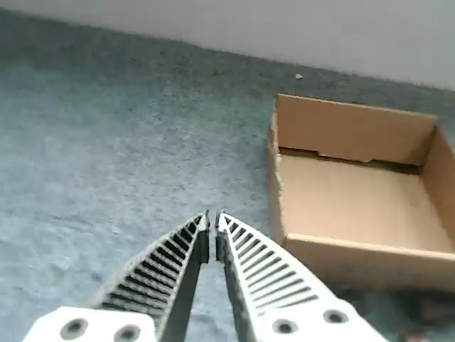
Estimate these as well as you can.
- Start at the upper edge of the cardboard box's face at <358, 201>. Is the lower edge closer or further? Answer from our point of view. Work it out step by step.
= Normal (right, down, forward): x=0.10, y=-0.67, z=-0.73
Result: Closer.
